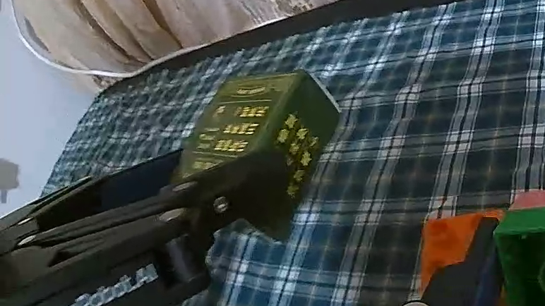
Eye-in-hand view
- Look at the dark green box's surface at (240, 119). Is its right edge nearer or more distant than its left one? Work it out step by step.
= Normal (right, down, forward): [-0.63, -0.55, -0.54]
Result: nearer
